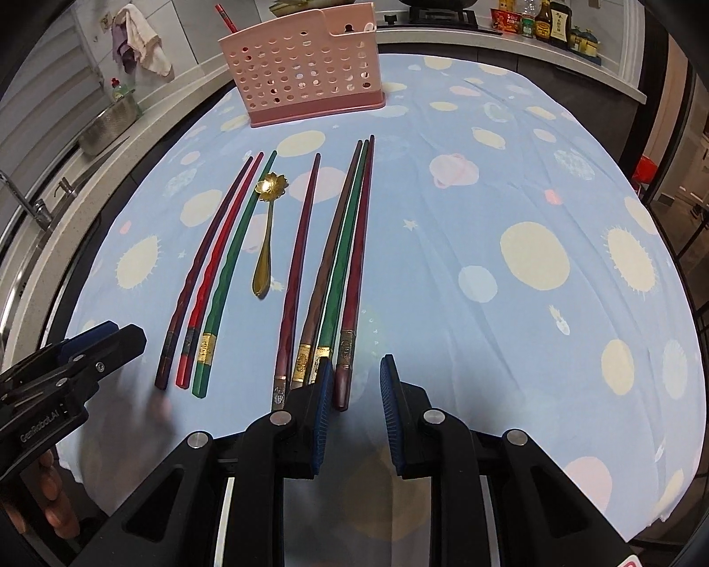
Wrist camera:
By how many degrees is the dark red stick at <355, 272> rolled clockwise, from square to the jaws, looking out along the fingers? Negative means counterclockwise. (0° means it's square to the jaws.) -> 8
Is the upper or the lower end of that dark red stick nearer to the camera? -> Lower
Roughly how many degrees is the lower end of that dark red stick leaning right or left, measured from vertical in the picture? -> Left by 7 degrees
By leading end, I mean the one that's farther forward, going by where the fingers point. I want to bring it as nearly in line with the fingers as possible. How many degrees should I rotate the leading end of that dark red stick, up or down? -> Turn it down by 47 degrees
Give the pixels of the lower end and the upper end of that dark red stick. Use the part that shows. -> <339, 410> and <372, 135>
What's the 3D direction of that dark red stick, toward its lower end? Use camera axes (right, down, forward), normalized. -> (-0.10, 0.85, -0.51)
